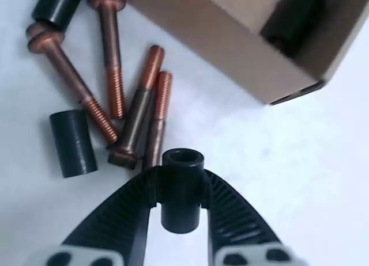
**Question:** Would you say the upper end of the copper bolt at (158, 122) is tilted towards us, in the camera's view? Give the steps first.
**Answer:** Ends: upper (167, 72); lower (150, 171)
Axis, lower to upper (right, down, forward): x=0.15, y=-0.97, z=0.17
Result: No

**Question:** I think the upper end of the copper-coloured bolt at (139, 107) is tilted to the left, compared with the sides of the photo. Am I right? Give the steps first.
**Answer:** Ends: upper (158, 46); lower (119, 165)
Result: No

